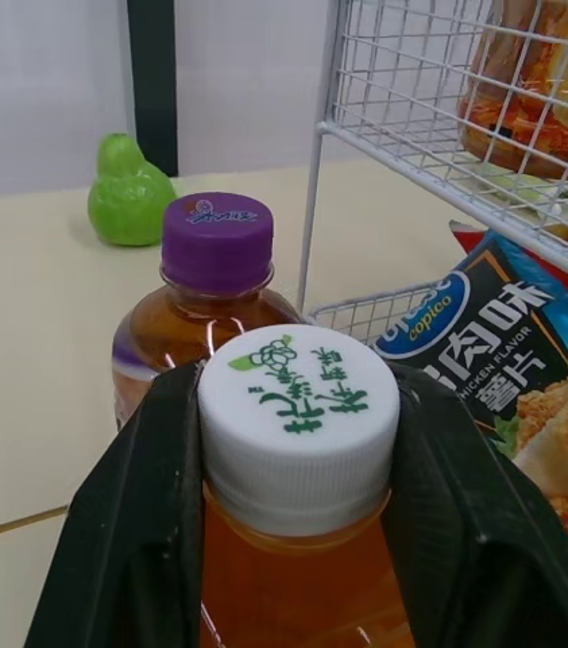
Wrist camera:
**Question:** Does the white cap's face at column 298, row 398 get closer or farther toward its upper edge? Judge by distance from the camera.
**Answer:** Farther

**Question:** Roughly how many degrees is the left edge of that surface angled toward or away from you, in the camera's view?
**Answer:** Toward me by 2 degrees

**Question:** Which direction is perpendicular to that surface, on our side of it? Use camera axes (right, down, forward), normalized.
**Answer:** x=0.00, y=-0.84, z=-0.54

